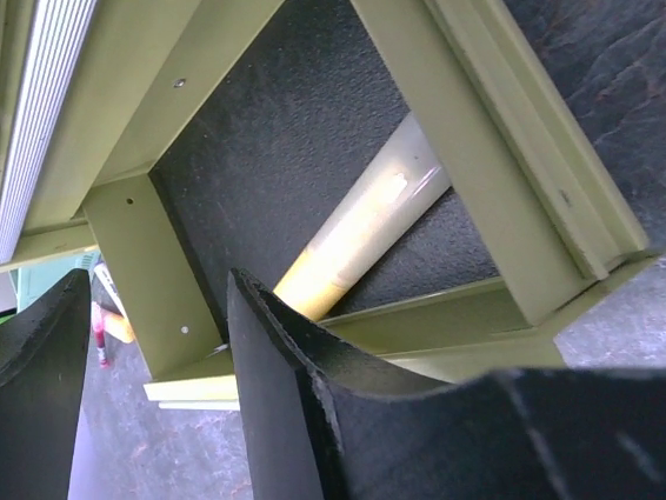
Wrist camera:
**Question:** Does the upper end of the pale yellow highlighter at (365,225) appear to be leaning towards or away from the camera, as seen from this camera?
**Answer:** Towards.

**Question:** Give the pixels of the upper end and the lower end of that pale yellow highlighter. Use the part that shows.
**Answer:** (443,134) and (293,308)

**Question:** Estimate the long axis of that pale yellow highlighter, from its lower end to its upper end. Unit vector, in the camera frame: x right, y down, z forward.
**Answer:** (0.46, -0.58, -0.68)

